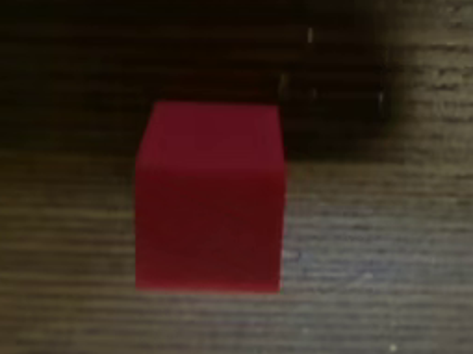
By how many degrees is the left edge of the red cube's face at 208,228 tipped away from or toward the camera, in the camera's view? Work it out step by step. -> Normal (right, down, forward): x=-0.02, y=0.34, z=-0.94
Result: away by 4°
